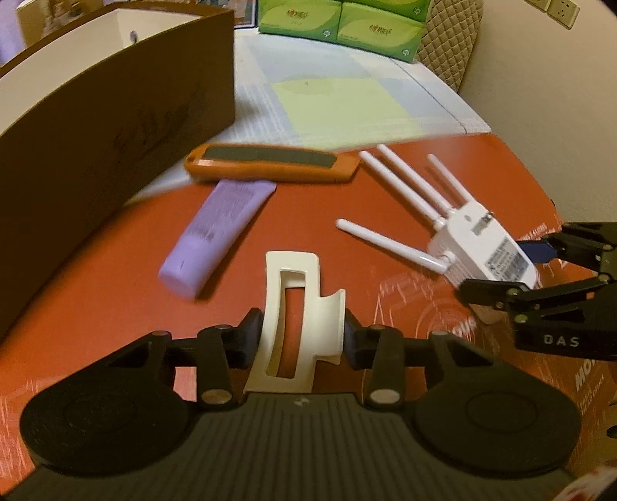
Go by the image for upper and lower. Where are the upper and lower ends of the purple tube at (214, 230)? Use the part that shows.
(259, 171) and (172, 290)
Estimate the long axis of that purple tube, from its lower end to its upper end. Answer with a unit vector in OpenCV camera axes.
(0.27, -0.69, 0.67)
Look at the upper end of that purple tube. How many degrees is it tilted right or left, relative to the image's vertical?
Right by 36°
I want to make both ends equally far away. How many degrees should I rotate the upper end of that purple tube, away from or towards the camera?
Turn it towards the camera by 39°
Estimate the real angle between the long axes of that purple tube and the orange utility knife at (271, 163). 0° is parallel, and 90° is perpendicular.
66°
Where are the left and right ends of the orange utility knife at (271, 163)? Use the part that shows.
(184, 161) and (358, 170)
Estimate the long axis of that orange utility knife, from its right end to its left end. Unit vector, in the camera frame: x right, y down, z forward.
(-0.97, -0.01, -0.23)
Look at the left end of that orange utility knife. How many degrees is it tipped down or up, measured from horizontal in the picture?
Up by 3°
